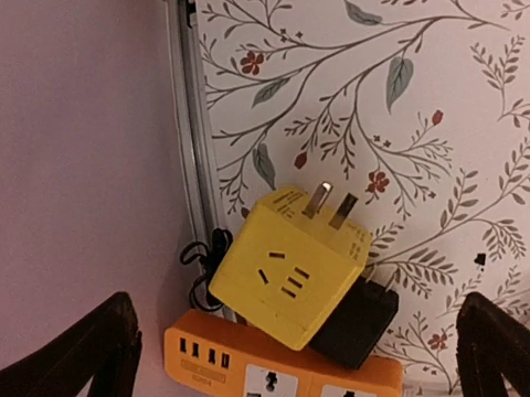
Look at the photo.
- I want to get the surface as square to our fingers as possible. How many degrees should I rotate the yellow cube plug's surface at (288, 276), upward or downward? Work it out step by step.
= Normal (right, down, forward): x=-0.32, y=0.18, z=-0.93
Fingers: x=0.08, y=-0.58, z=0.81
Result: Turn it down by 25 degrees
